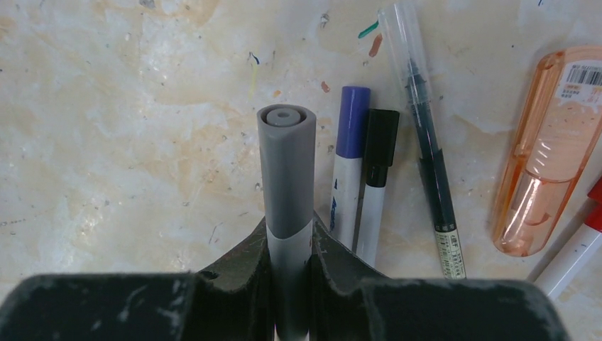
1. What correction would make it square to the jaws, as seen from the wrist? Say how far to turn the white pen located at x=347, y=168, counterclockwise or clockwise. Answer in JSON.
{"turn": "counterclockwise", "degrees": 3}
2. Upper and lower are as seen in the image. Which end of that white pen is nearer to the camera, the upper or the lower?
upper
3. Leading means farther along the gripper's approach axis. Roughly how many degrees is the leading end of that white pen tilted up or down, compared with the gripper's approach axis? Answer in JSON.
{"direction": "up", "degrees": 55}
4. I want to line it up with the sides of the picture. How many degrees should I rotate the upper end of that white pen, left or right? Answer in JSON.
{"turn": "left", "degrees": 5}
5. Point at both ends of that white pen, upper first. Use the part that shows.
x=354, y=86 and x=339, y=248
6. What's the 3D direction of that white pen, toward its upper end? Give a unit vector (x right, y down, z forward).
(0.05, -0.97, -0.25)
